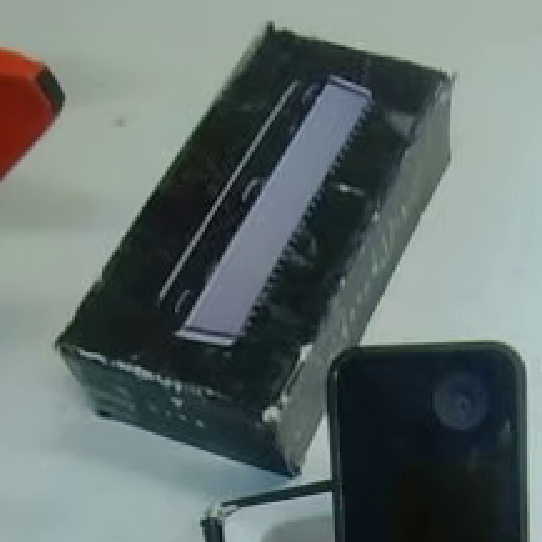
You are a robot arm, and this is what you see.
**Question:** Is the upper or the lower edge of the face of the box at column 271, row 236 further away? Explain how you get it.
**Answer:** Normal (right, down, forward): (-0.14, -0.67, -0.73)
Result: upper

